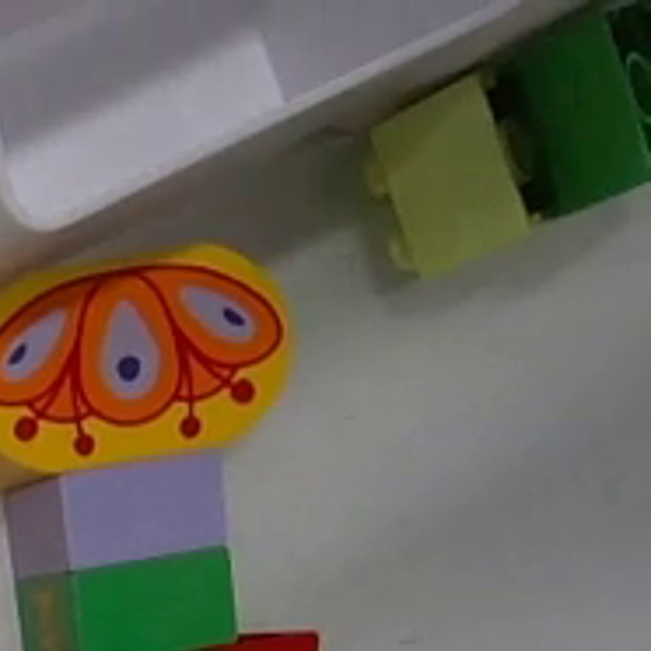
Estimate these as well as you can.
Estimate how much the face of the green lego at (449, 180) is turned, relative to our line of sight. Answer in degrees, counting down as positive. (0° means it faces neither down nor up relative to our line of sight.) 6
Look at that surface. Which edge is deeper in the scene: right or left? Left
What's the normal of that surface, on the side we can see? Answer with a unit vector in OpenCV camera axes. (-0.40, 0.16, -0.90)
